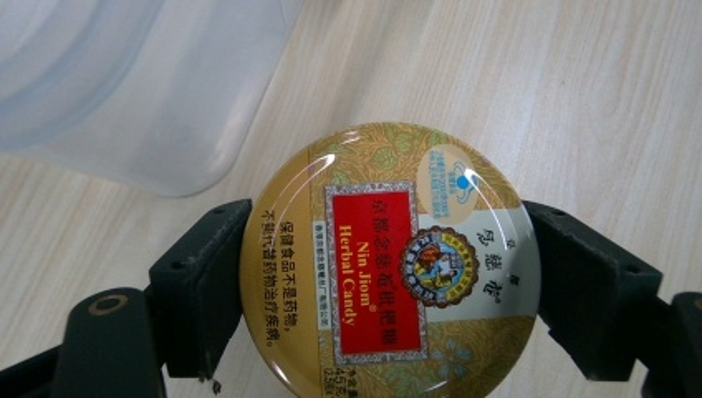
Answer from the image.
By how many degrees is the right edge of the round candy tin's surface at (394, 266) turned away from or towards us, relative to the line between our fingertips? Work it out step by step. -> Normal (right, down, forward): (-0.01, -0.10, -1.00)
Line between the fingertips: (1.00, 0.00, 0.00)
Result: 0°
